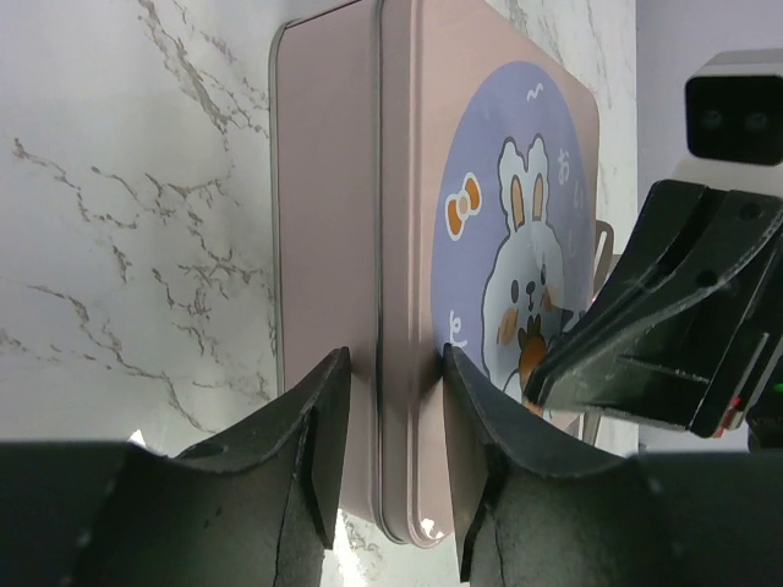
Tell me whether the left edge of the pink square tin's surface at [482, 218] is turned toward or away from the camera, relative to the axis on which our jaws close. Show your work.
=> Normal (right, down, forward): [0.78, 0.09, -0.62]
Line between the fingertips: [1.00, -0.01, -0.02]
Result: toward
